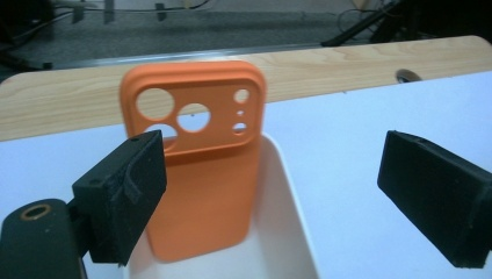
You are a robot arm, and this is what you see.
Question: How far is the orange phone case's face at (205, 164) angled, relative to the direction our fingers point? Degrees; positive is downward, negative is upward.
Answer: 15

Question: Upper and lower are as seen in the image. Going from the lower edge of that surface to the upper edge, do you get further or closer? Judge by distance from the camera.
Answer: closer

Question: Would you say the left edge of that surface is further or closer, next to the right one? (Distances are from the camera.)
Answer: closer

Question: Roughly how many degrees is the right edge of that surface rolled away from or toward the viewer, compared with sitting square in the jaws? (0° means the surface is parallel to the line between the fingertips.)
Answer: away by 14 degrees

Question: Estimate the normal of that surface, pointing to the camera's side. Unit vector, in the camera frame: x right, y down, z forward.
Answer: x=0.24, y=0.54, z=-0.80

